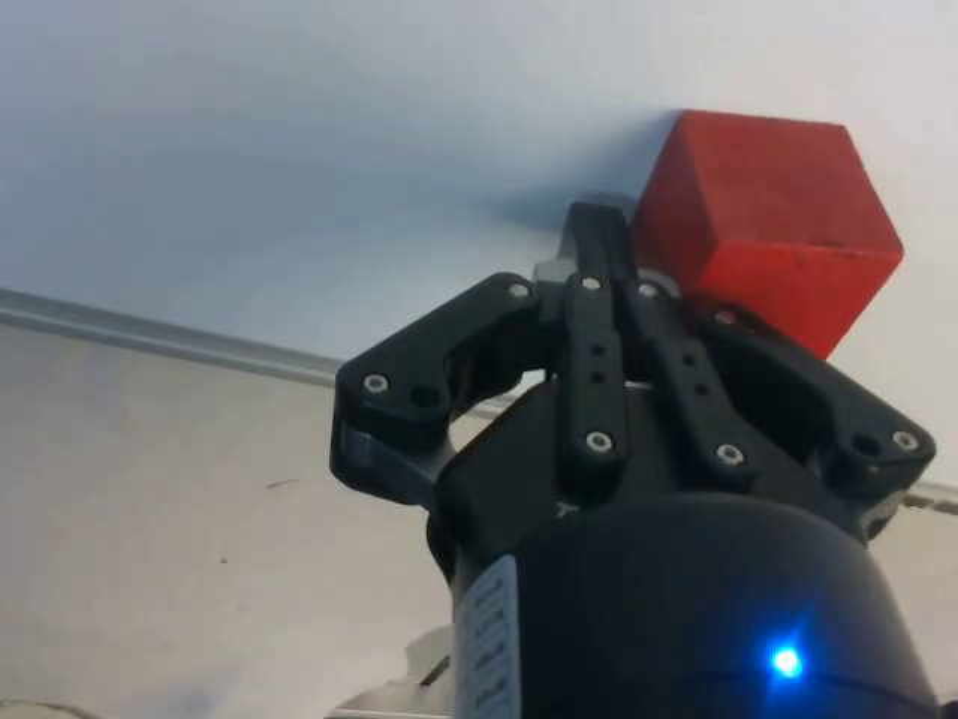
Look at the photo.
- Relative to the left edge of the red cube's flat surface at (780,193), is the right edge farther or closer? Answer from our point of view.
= farther
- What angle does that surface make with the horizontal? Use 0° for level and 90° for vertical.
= 74°
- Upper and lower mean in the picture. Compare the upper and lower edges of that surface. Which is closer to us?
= the lower edge
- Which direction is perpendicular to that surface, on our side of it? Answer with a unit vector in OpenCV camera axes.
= (0.09, -0.80, -0.59)
